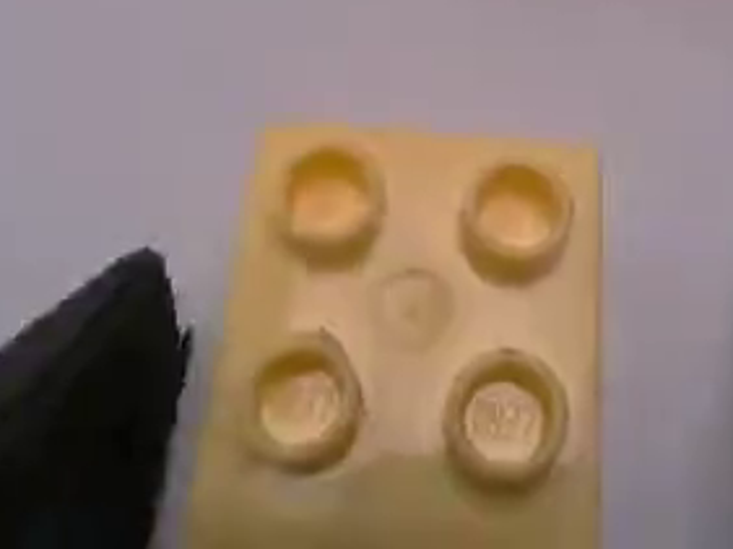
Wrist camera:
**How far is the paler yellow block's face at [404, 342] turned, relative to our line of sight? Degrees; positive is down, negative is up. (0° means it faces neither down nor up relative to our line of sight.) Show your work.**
Normal (right, down, forward): [-0.07, -0.20, -0.98]
Result: -8

